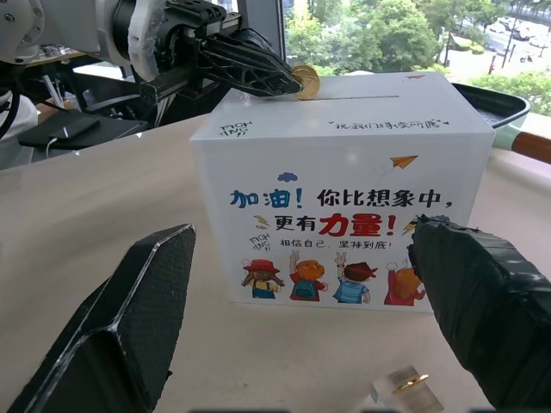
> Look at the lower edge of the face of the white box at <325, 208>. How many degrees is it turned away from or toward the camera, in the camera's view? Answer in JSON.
{"direction": "away", "degrees": 34}
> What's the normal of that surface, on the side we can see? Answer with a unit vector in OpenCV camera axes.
(-0.16, 0.55, -0.82)
